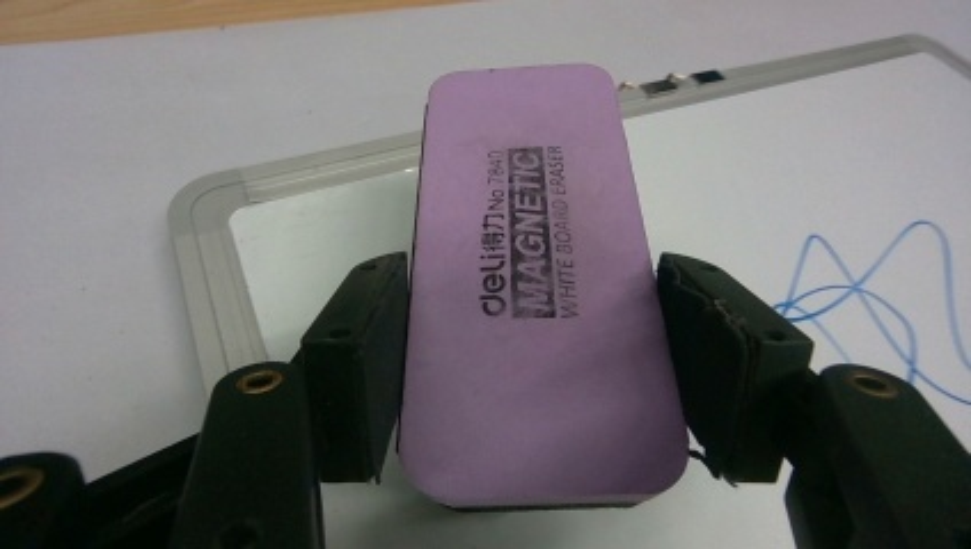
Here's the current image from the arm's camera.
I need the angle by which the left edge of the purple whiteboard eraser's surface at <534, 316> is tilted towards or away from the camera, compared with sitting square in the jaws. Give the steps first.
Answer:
Normal (right, down, forward): (-0.02, -0.47, -0.88)
Line between the fingertips: (1.00, 0.00, 0.00)
Result: away from the camera by 1 degree
